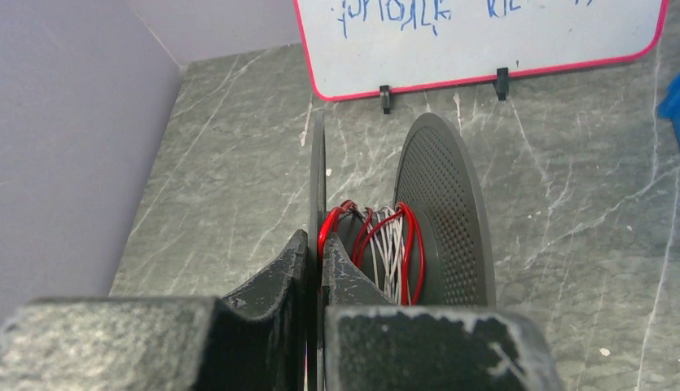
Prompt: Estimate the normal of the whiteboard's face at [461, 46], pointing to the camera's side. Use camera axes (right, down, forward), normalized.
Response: (-0.25, 0.49, -0.84)

